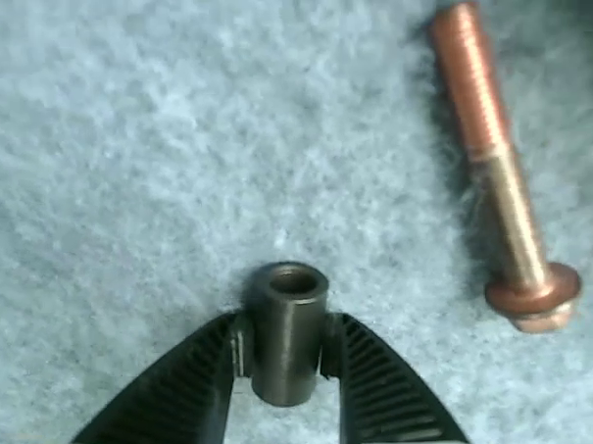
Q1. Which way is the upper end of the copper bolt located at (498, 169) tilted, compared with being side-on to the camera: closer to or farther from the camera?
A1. Closer

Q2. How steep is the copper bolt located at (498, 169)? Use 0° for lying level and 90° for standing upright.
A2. 4 degrees

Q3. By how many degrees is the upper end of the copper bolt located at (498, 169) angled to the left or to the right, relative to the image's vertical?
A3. Left by 17 degrees

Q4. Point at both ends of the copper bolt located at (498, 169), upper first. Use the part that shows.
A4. (449, 7) and (547, 330)

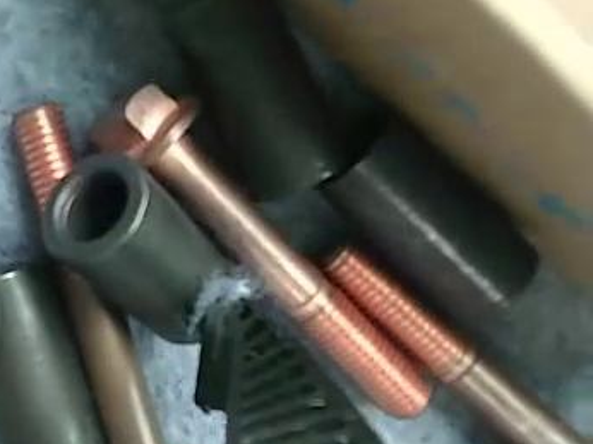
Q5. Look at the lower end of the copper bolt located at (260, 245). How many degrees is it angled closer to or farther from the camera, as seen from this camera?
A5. Farther by 26 degrees

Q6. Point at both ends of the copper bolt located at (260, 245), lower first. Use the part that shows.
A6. (417, 413) and (123, 98)

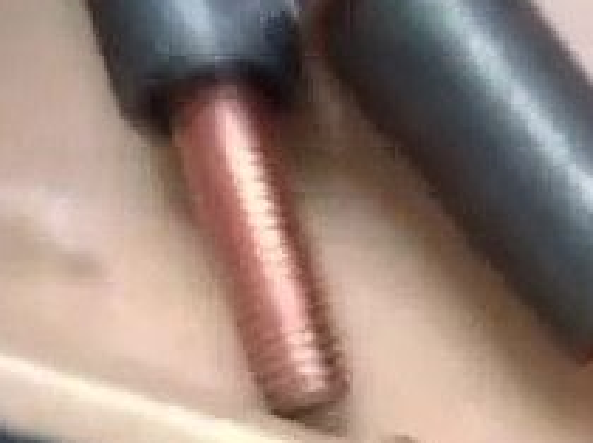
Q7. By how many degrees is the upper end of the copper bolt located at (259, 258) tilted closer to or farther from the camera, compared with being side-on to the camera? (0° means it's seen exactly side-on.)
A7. Farther by 12 degrees

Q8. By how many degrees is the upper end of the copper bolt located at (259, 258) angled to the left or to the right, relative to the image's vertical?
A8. Left by 20 degrees

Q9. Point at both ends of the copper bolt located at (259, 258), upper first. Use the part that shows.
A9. (200, 90) and (314, 412)

